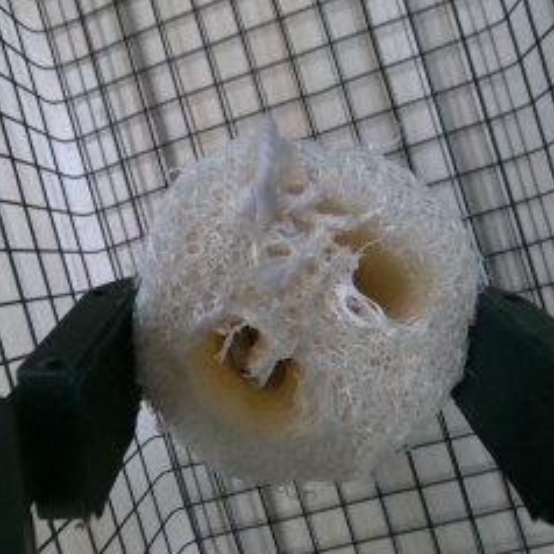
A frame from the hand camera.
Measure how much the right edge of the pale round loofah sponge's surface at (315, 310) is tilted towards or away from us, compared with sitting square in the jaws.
Towards by 3°.
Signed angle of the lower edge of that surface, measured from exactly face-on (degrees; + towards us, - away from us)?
-11
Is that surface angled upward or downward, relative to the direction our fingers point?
Up.
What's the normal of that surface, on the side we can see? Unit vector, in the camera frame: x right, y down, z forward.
(0.02, 0.13, -0.99)
